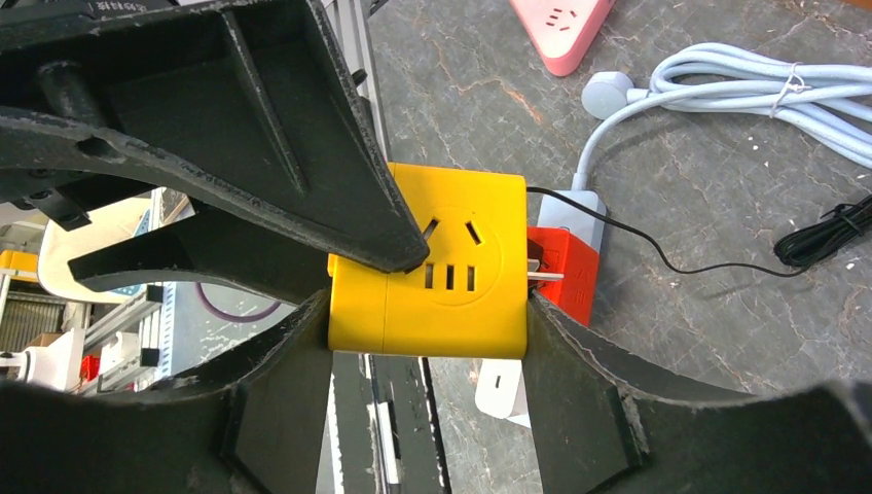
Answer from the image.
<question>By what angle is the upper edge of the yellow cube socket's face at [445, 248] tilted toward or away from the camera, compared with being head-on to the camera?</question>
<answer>10 deg away</answer>
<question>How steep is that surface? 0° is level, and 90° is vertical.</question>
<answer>45 deg</answer>
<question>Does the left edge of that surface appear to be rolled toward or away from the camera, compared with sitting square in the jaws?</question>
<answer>Toward</answer>
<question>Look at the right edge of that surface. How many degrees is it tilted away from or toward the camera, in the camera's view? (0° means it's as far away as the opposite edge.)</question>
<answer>11 deg away</answer>
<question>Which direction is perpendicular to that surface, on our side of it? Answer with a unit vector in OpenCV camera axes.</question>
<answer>x=0.16, y=-0.18, z=-0.97</answer>
